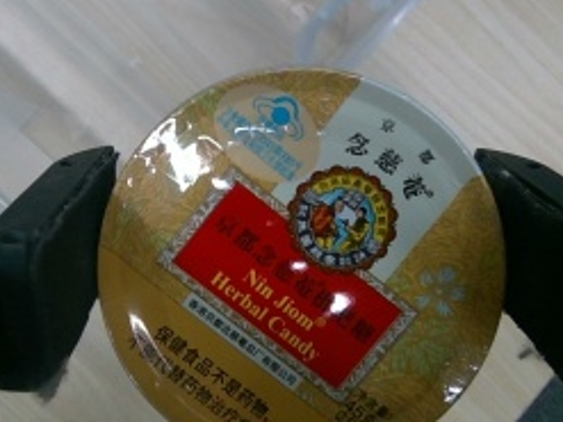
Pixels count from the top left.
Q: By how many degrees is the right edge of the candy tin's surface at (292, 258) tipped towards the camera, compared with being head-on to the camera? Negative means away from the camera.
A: -4
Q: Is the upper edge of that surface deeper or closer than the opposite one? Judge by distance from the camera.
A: Closer
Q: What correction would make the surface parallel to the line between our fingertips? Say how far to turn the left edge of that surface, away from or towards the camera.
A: Turn it towards the camera by 1°
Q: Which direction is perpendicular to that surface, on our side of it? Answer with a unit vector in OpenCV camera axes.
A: [0.04, 0.18, -0.98]
